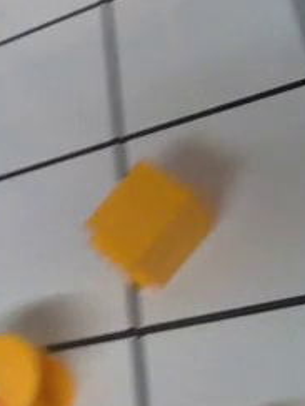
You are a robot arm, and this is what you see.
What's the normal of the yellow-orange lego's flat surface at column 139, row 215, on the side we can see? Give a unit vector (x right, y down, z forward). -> (-0.34, -0.41, -0.85)
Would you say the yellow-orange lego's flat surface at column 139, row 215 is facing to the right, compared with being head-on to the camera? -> No.
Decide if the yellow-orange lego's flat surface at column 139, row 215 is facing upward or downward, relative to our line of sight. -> Up.
